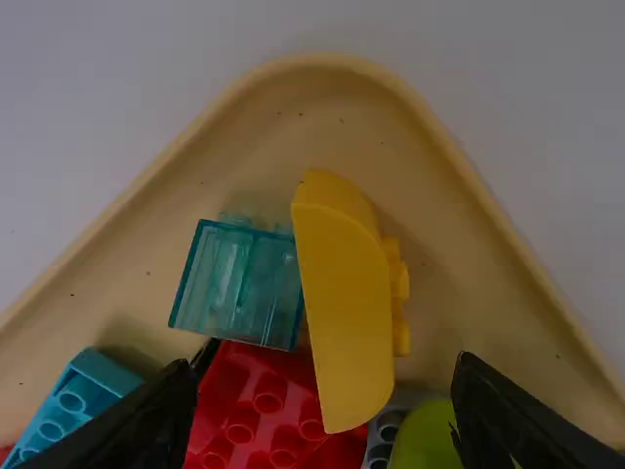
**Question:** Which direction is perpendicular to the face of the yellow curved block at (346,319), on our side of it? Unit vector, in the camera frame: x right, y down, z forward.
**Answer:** [-0.05, 0.33, -0.94]

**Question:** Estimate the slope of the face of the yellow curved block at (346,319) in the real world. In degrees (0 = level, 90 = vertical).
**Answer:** 2°

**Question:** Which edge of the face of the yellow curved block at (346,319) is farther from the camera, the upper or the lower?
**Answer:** lower

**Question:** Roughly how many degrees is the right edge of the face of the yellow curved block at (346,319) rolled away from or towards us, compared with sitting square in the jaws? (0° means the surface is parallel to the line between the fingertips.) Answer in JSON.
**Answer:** {"direction": "towards", "degrees": 2}

